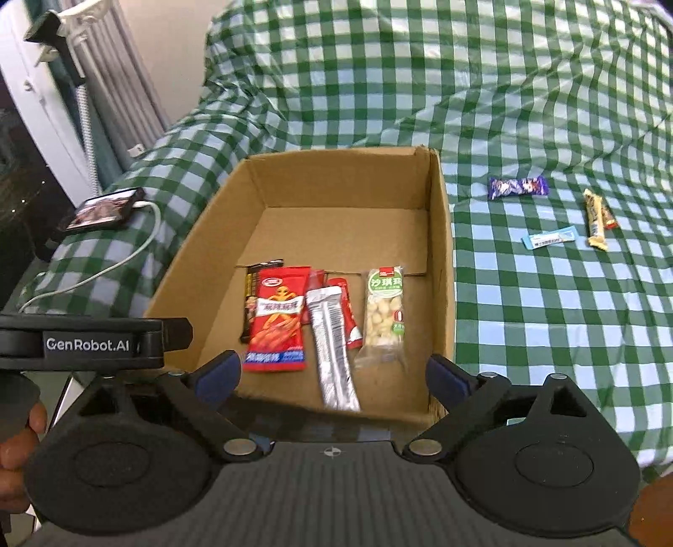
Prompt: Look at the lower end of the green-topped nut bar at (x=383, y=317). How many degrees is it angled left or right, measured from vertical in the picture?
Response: 2 degrees left

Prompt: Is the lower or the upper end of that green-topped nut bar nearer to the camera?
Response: lower

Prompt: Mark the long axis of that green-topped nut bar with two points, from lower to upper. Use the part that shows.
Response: (x=381, y=367) and (x=385, y=266)

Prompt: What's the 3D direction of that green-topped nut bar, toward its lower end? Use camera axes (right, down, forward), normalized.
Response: x=-0.11, y=0.76, z=-0.64

